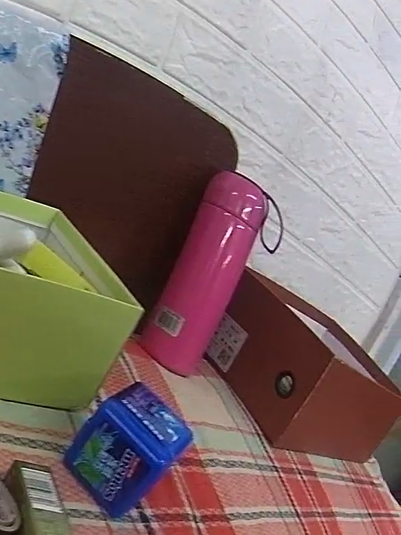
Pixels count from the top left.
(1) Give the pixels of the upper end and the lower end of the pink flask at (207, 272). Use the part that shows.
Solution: (245, 177) and (162, 365)
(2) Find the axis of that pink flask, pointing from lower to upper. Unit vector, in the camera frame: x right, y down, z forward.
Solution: (0.46, -0.89, 0.05)
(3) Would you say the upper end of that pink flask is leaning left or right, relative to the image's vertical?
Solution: Right
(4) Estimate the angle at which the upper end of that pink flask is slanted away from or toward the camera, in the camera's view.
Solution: Away from the camera by 3 deg
